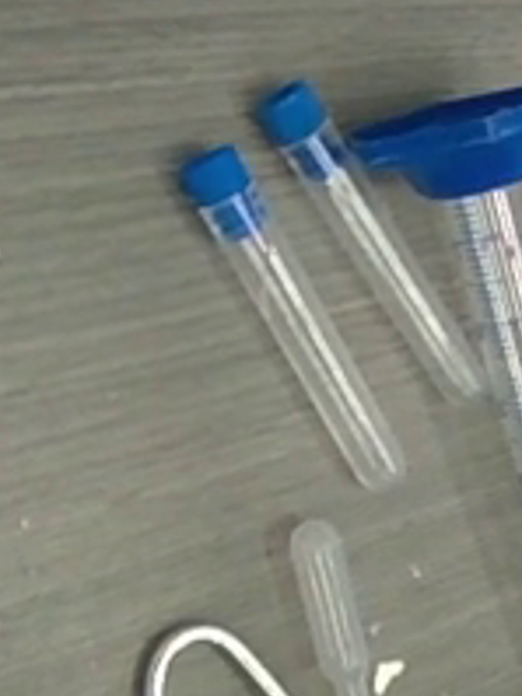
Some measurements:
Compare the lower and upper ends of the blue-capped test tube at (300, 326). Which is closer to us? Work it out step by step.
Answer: Ends: lower (393, 483); upper (198, 155)
Axis, upper to lower (right, down, forward): [0.48, 0.81, 0.32]
Result: upper
